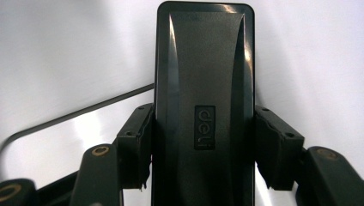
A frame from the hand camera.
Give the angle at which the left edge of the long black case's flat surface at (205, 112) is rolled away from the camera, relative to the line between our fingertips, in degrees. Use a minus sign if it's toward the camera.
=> 0
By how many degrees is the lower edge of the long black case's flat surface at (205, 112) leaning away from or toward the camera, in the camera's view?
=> 1 deg toward
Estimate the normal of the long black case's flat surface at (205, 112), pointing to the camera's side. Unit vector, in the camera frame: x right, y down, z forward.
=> x=0.00, y=-0.07, z=-1.00
